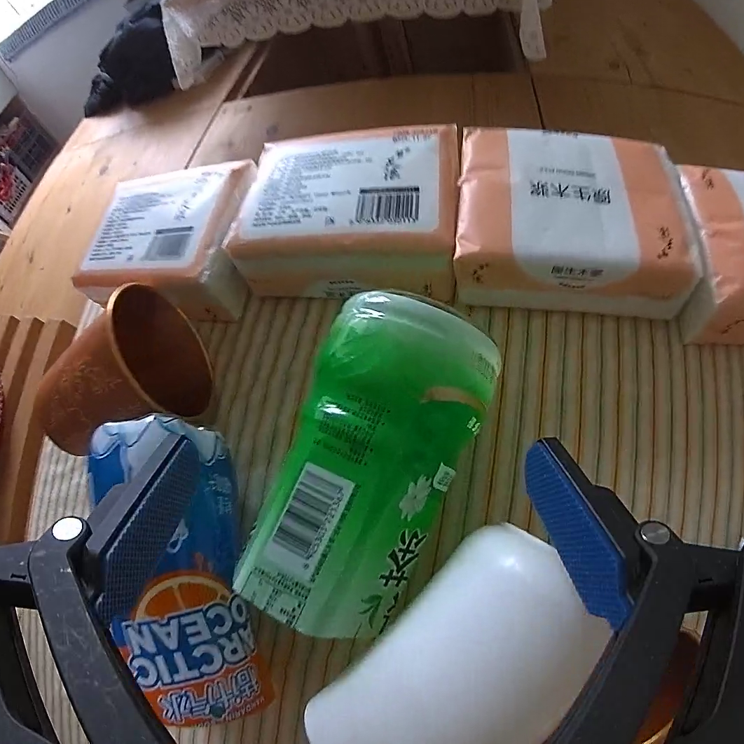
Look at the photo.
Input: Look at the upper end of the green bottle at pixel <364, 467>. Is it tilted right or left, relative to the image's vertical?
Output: Right.
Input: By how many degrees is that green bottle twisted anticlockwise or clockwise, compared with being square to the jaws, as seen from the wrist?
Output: 23 degrees clockwise.
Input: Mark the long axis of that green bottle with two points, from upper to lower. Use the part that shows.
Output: <425, 299> and <298, 630>
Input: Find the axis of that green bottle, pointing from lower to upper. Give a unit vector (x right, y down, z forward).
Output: x=0.34, y=-0.93, z=0.14
